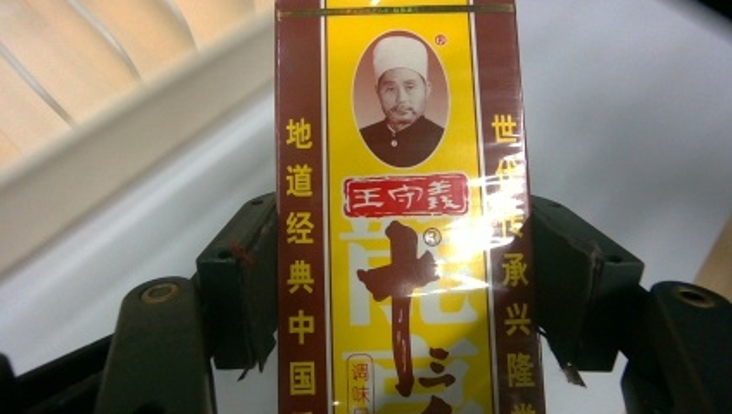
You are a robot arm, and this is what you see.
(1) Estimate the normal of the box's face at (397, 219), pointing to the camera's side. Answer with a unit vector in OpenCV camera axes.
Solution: (0.02, -0.12, -0.99)
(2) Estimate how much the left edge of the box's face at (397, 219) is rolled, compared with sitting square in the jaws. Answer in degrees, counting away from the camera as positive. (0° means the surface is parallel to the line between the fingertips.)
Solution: -1
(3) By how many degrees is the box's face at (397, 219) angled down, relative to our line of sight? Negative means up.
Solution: -5
